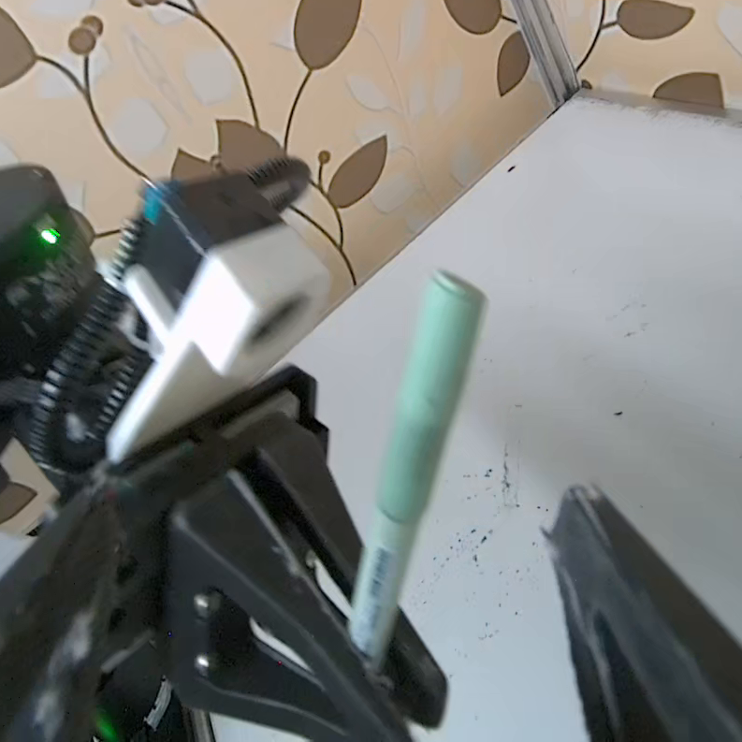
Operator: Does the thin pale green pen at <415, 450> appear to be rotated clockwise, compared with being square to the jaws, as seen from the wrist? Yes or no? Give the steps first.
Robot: Ends: upper <463, 277>; lower <359, 657>
Axis, lower to upper (right, down, forward): (0.20, -0.77, -0.61)
Fingers: (-0.05, -0.69, 0.72)
Result: Yes.
